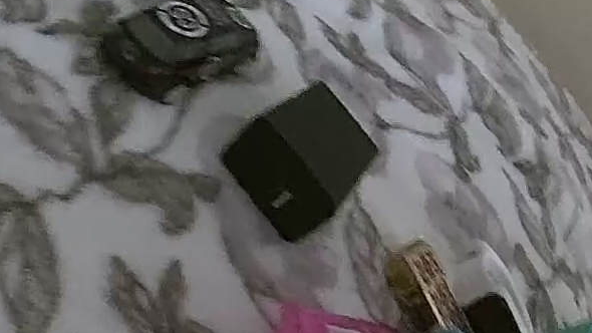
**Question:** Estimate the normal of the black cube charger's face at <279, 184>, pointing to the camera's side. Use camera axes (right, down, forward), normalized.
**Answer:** [-0.44, 0.38, -0.81]

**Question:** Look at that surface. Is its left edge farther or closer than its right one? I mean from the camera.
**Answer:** Farther

